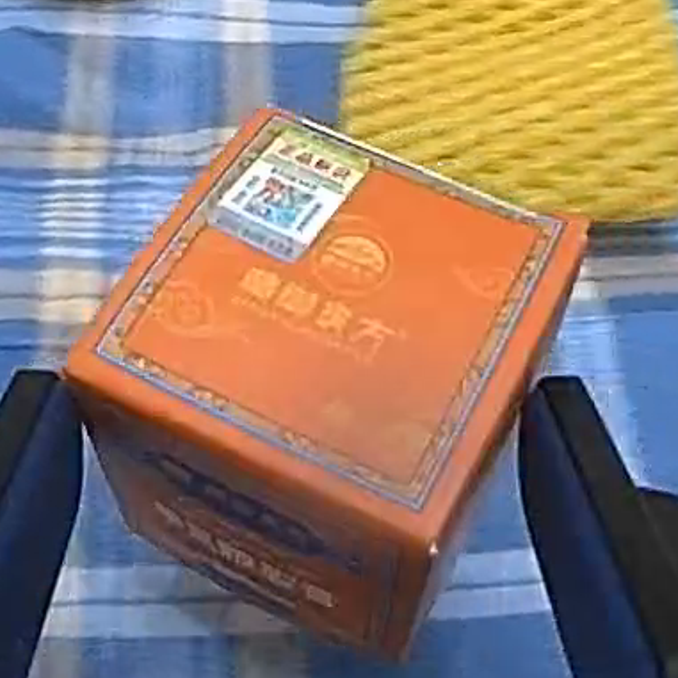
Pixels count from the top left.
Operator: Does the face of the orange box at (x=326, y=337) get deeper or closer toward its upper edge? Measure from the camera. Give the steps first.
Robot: Normal (right, down, forward): [0.02, -0.46, -0.89]
Result: deeper
